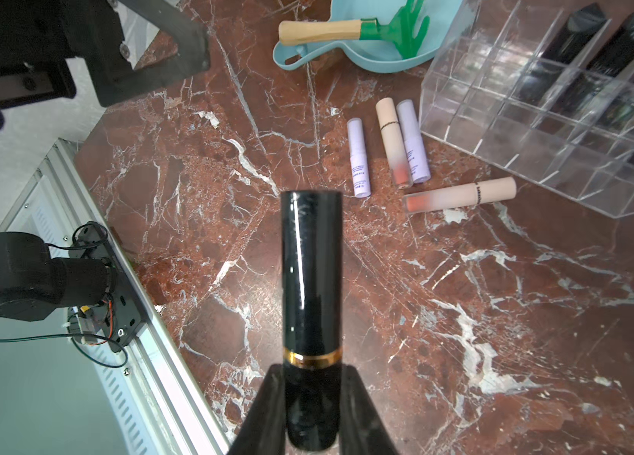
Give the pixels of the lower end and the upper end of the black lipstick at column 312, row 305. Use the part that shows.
column 311, row 451 and column 313, row 190

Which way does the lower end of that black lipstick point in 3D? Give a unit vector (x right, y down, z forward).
[-0.01, 1.00, 0.08]

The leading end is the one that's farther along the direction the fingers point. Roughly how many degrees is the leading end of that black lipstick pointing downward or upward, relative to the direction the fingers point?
up by 68°

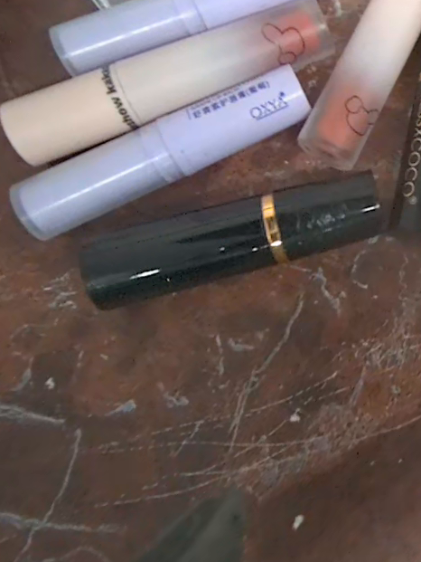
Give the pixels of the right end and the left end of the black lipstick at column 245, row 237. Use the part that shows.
column 379, row 202 and column 83, row 279

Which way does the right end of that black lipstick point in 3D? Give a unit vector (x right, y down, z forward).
[0.94, -0.24, -0.25]

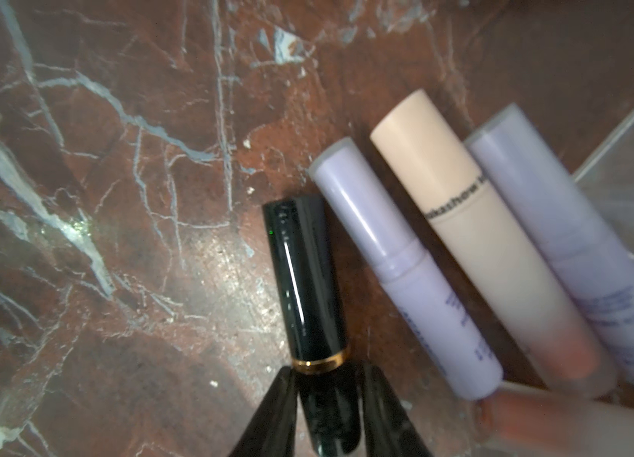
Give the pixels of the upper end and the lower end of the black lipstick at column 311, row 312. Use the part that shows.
column 287, row 198 and column 341, row 455

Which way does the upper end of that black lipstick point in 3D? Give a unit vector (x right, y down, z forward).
[-0.22, -0.98, -0.03]

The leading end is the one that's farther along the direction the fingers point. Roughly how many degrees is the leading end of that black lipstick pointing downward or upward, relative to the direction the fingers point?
up by 66°

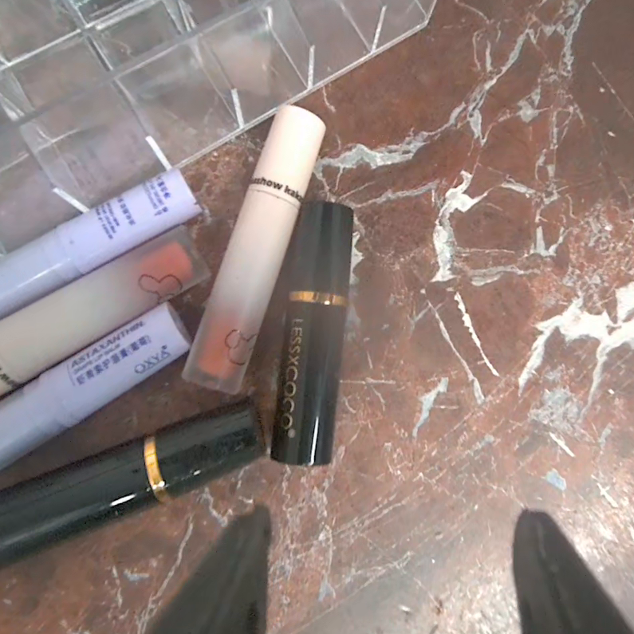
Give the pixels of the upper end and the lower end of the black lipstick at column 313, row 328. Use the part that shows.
column 323, row 202 and column 302, row 465

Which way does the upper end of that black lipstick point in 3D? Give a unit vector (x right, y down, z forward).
[0.07, -0.99, 0.09]

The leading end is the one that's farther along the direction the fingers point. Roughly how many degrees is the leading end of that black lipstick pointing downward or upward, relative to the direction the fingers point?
up by 50°

